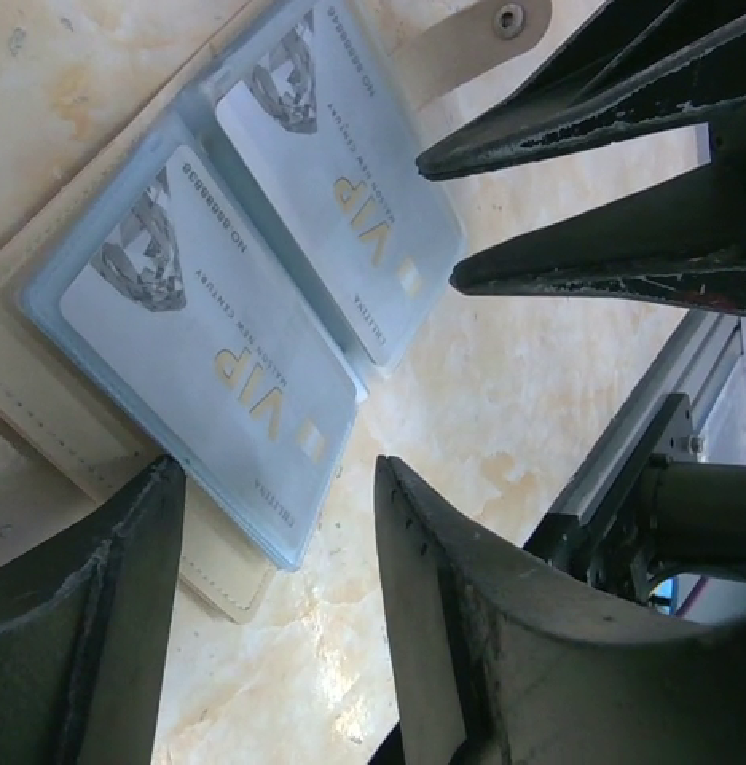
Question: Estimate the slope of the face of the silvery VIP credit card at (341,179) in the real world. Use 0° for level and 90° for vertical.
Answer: 5 degrees

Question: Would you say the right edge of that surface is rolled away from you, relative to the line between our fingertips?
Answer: yep

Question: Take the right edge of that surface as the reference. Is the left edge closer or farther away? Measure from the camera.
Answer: closer

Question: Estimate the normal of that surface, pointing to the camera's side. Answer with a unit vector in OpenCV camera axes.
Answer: (0.76, 0.08, -0.64)

